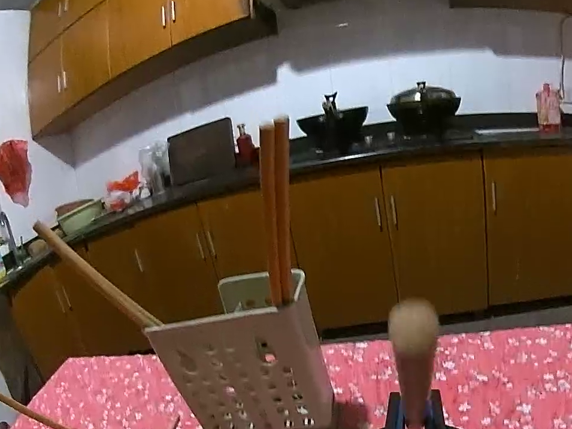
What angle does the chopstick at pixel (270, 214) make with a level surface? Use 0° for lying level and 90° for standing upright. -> 62°.
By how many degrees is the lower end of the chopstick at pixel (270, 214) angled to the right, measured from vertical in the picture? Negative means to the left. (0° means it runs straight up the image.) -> 3
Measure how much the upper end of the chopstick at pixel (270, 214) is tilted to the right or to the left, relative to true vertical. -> 8° right.
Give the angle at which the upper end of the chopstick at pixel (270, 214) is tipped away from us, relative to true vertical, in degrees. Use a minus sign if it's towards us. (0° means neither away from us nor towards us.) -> -27
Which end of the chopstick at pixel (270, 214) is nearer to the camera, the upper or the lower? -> Upper.
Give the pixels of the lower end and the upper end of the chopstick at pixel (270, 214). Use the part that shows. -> (278, 306) and (267, 122)
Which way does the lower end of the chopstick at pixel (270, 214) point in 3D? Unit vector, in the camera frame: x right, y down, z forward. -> x=0.03, y=0.79, z=0.61
